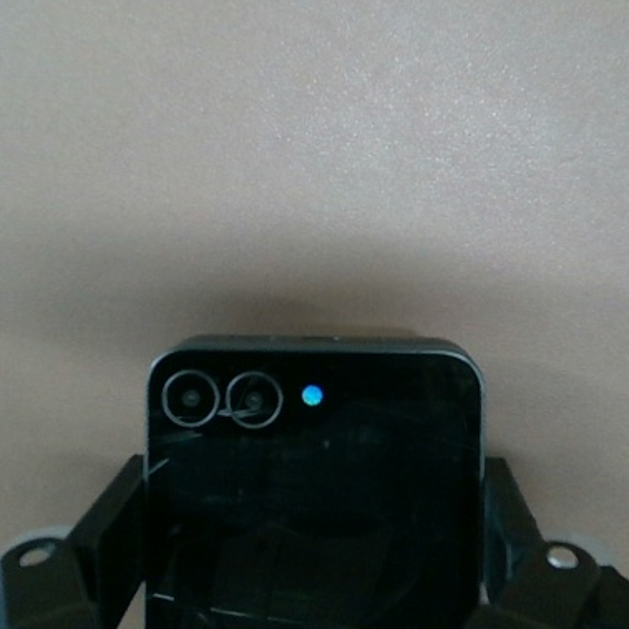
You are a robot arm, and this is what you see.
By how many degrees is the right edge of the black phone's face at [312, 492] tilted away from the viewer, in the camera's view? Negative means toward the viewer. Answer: -4
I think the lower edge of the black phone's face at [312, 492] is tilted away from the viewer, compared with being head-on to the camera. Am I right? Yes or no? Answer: yes
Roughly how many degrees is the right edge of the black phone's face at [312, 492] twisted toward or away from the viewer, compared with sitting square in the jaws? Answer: 0 deg
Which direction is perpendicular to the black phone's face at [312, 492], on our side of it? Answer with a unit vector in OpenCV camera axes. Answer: (-0.06, 0.10, -0.99)
